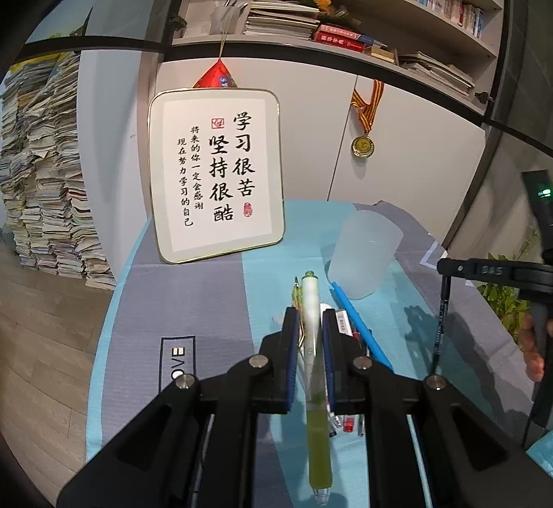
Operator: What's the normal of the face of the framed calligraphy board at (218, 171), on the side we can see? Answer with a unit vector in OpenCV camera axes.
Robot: x=0.40, y=0.22, z=-0.89
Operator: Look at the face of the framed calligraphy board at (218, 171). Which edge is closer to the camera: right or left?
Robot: Left
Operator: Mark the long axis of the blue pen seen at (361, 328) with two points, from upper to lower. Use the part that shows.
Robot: (331, 282) and (390, 373)
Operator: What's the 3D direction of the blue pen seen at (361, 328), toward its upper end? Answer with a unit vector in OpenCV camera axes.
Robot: x=-0.27, y=-0.59, z=0.76
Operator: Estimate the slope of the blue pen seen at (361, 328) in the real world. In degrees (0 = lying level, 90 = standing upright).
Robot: 2 degrees
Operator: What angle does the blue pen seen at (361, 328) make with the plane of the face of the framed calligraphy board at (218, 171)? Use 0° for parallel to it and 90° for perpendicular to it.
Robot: 66 degrees
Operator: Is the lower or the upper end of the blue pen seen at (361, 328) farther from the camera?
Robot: Upper
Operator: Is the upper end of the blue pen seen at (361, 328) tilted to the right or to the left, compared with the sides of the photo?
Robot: Left
